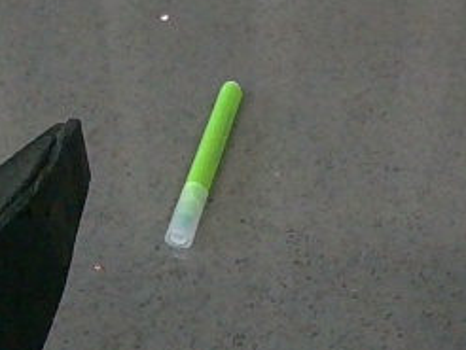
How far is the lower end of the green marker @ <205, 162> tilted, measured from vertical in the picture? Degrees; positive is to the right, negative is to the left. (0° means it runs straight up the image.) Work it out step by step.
Ends: lower <175, 247>; upper <234, 82>
Result: -20
